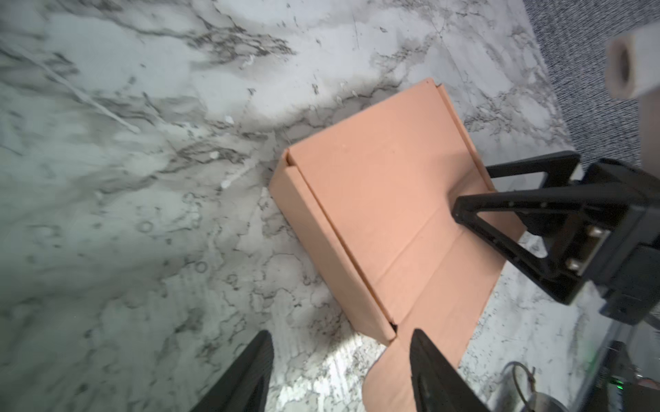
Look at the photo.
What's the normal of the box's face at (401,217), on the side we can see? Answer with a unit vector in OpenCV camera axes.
[0.45, -0.22, -0.86]
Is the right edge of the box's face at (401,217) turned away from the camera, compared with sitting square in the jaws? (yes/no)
Yes
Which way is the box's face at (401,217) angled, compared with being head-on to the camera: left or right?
Right
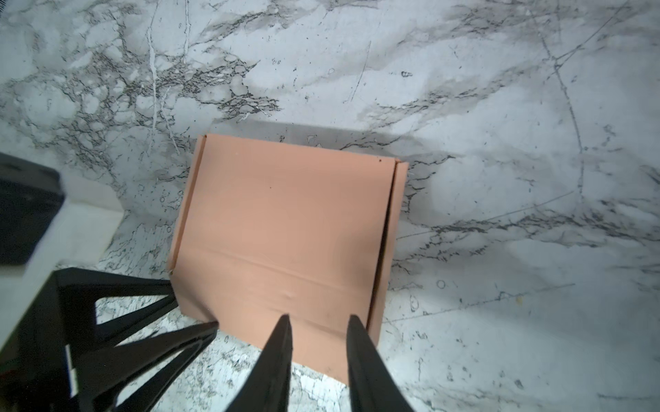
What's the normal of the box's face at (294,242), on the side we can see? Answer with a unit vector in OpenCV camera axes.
[-0.25, -0.08, -0.97]
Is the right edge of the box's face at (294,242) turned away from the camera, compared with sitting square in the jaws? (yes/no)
No
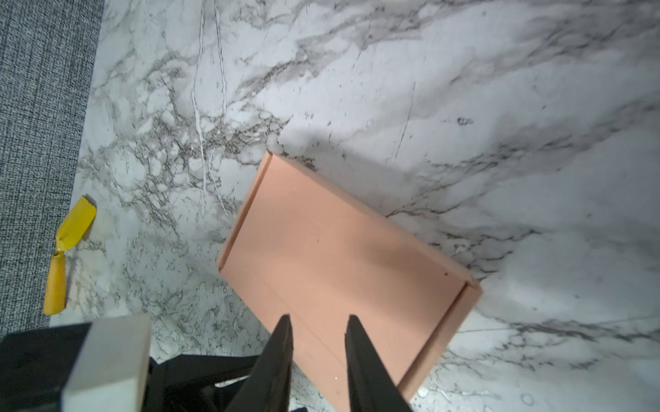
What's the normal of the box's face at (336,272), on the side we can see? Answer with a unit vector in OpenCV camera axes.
[-0.42, -0.03, -0.91]
